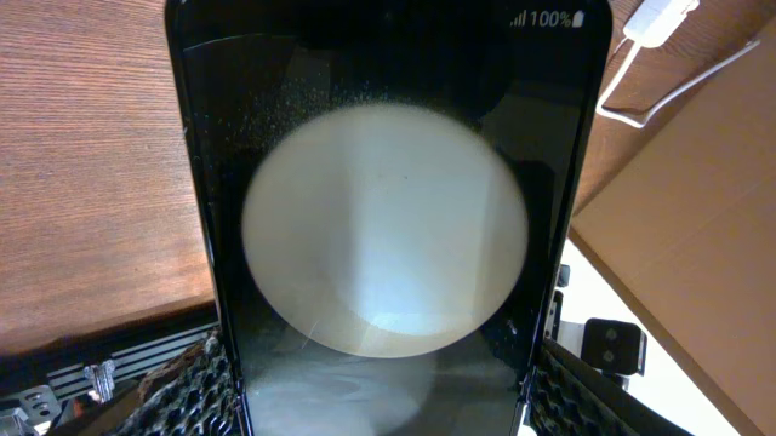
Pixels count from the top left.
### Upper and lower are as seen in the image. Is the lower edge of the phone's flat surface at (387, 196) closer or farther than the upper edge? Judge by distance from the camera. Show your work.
Normal (right, down, forward): (0.00, 0.39, -0.92)
Result: Farther

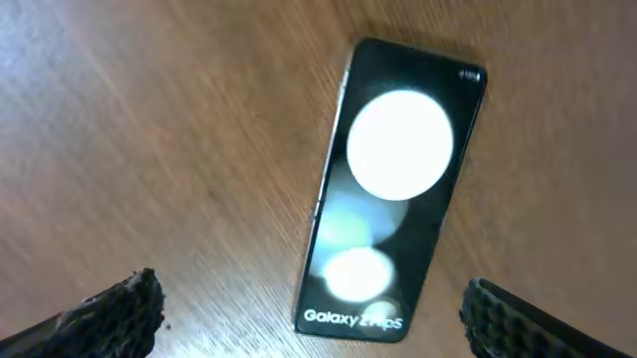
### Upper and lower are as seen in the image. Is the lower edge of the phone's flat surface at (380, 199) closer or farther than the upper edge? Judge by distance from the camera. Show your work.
Normal (right, down, forward): (0.12, 0.23, -0.97)
Result: Farther

